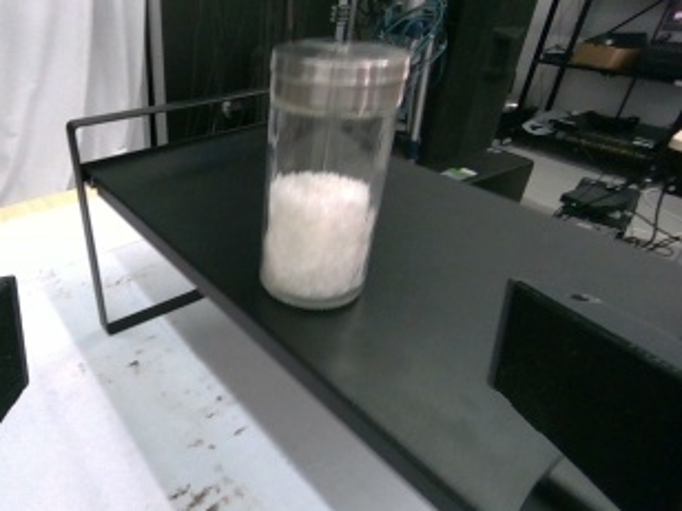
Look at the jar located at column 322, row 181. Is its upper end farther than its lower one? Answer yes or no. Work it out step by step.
Ends: upper column 340, row 41; lower column 307, row 307
Axis, lower to upper (right, down, forward): [0.13, -0.84, -0.52]
Result: No
